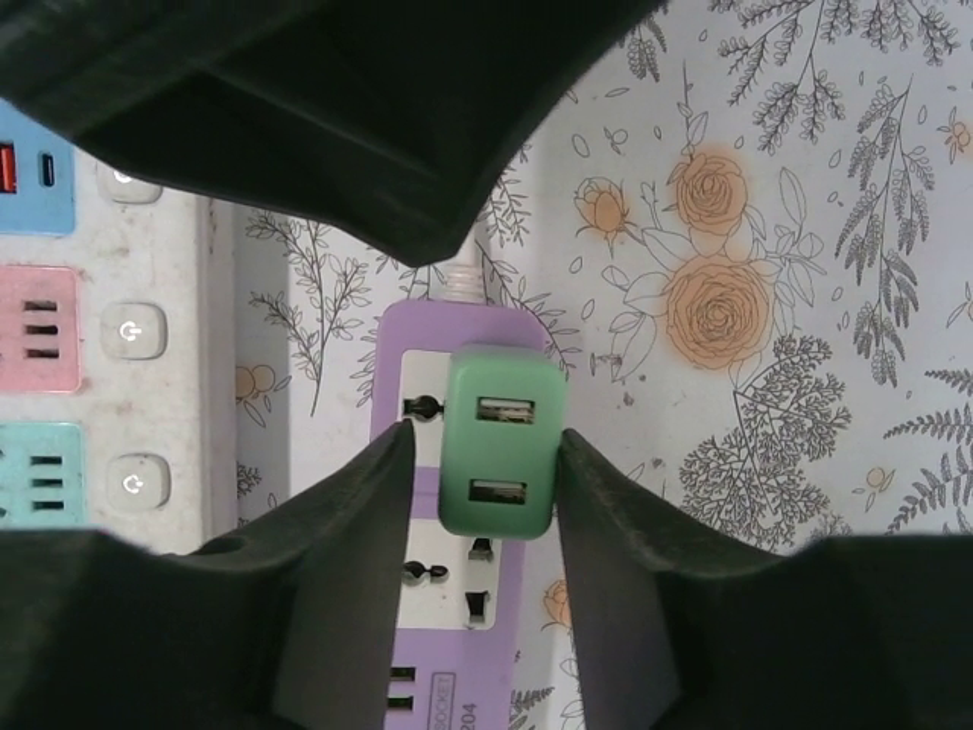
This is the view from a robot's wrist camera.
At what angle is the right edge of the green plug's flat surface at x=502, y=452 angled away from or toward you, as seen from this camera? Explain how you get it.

Normal (right, down, forward): x=0.01, y=0.09, z=-1.00
Result: away by 2°

